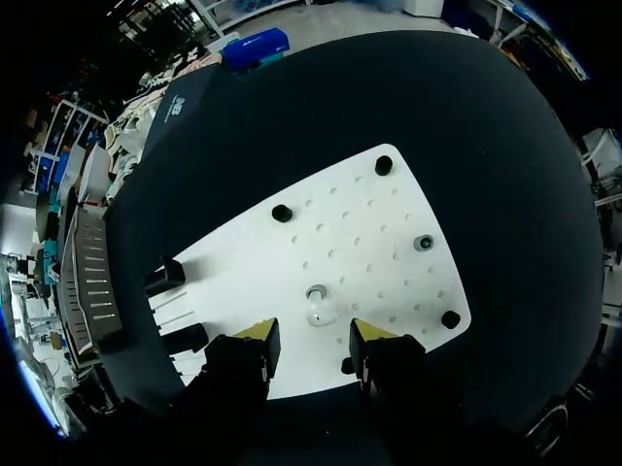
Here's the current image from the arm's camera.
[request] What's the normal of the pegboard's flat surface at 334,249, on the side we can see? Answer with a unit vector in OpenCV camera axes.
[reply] (-0.21, -0.11, -0.97)
